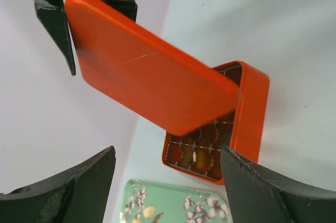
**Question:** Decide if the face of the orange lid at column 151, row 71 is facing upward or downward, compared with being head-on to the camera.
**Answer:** Down.

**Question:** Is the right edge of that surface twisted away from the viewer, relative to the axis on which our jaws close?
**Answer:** No.

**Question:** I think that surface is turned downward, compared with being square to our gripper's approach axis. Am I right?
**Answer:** Yes.

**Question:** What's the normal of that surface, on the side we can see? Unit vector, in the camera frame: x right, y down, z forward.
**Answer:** [-0.36, 0.83, -0.43]

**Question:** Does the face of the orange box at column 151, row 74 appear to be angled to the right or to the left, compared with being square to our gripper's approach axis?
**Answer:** Left.

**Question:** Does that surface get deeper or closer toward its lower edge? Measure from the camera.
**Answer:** Deeper.

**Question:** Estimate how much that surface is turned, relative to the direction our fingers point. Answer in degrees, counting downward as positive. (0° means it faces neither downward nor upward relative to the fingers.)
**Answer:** 16

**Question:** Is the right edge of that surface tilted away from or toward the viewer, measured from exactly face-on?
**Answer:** Toward.

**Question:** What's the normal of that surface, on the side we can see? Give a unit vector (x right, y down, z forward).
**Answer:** [-0.36, 0.83, -0.43]

